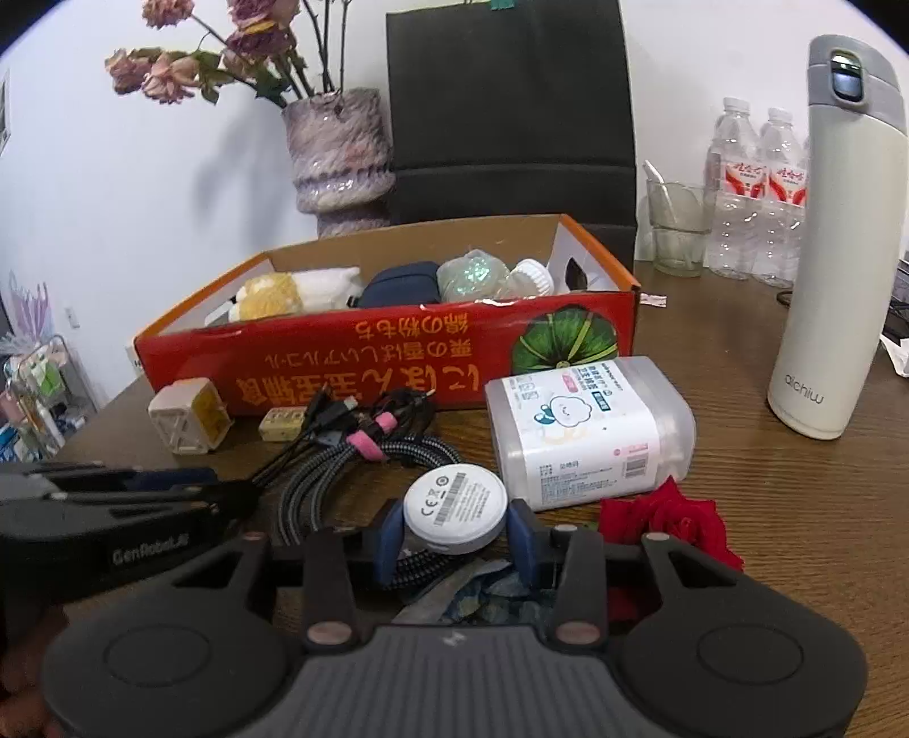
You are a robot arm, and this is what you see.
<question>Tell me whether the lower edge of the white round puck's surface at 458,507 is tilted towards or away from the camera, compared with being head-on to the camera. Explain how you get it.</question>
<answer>Normal (right, down, forward): [-0.14, -0.91, -0.38]
Result: Towards.</answer>
